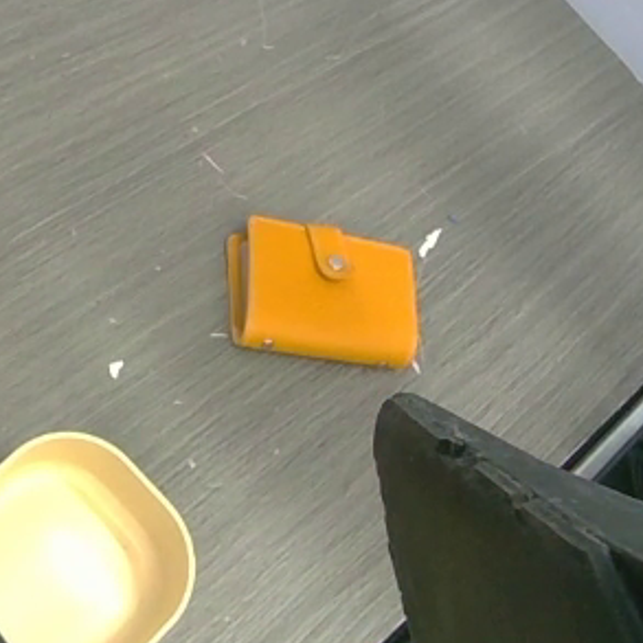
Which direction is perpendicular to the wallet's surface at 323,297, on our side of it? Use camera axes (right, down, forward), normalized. (0.46, -0.37, -0.81)
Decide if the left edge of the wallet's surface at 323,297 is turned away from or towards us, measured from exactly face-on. Towards.
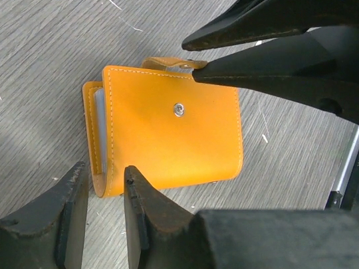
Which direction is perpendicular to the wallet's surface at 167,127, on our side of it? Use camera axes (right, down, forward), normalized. (0.60, -0.08, -0.79)
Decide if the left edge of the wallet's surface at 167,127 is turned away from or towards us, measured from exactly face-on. Towards.
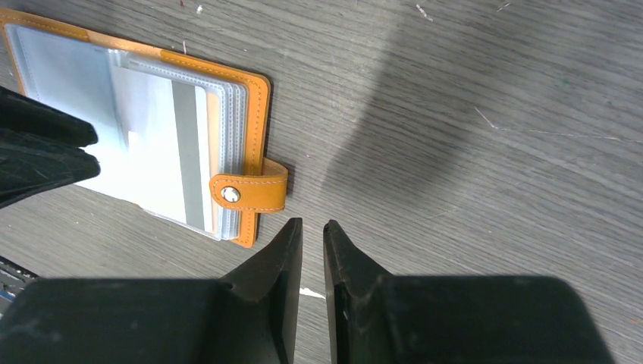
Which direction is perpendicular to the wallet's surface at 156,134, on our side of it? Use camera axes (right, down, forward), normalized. (-0.34, 0.43, -0.84)
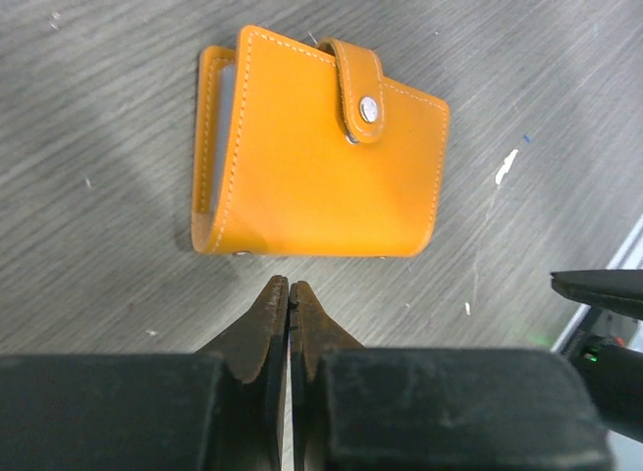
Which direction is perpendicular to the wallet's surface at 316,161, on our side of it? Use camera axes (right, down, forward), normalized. (0.57, 0.12, -0.81)
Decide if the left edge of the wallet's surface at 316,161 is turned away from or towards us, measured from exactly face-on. Towards.
